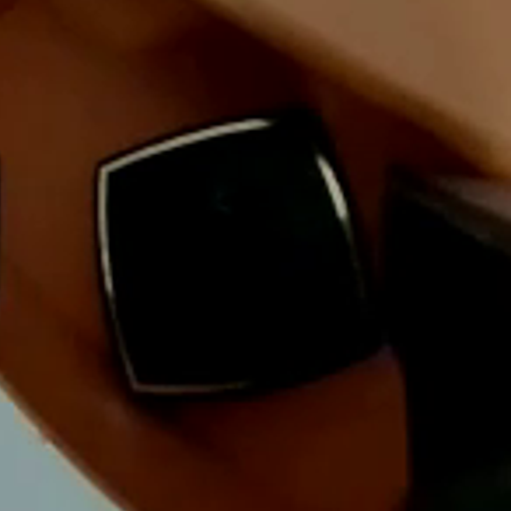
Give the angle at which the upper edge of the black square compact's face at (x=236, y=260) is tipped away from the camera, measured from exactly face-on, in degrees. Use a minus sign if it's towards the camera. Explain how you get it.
Normal (right, down, forward): x=-0.14, y=-0.05, z=-0.99
Result: 3

